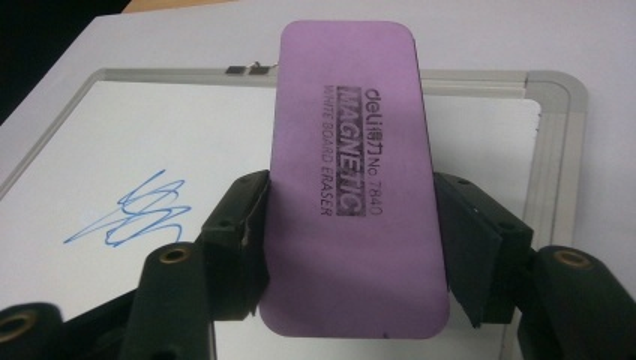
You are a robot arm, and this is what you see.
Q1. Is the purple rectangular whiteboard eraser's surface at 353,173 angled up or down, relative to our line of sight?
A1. up

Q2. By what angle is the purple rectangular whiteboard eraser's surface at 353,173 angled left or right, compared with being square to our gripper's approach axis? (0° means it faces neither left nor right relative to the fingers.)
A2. 3 degrees left

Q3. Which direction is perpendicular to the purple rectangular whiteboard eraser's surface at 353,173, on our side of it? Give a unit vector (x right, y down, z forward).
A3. x=-0.04, y=-0.34, z=-0.94

